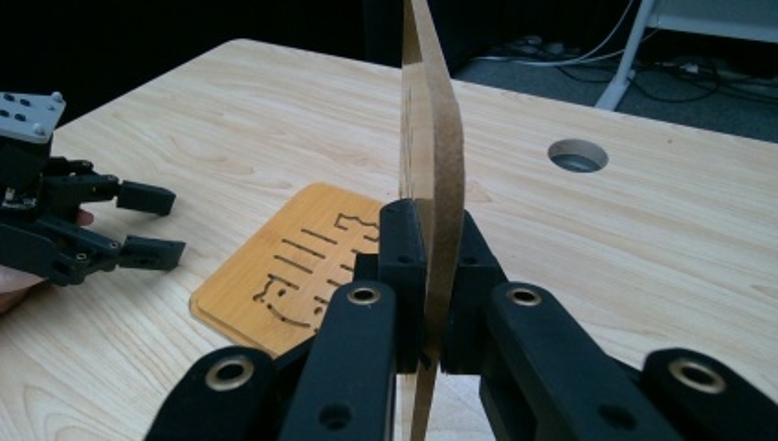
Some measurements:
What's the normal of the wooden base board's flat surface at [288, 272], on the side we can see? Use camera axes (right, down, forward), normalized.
[-0.08, -0.70, -0.71]
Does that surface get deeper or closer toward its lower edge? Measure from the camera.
closer
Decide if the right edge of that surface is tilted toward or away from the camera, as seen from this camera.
toward the camera
